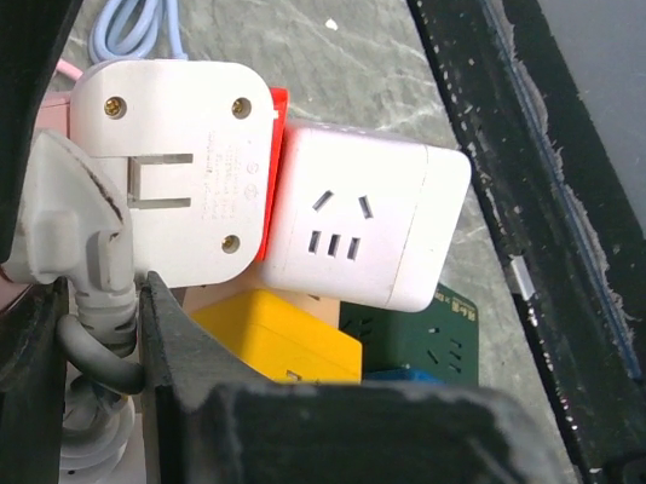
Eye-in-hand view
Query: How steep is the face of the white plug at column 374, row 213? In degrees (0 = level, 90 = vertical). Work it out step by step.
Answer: Normal (right, down, forward): (0.22, 0.21, -0.95)
Up: (0.50, -0.26, -0.82)
Result: 33°
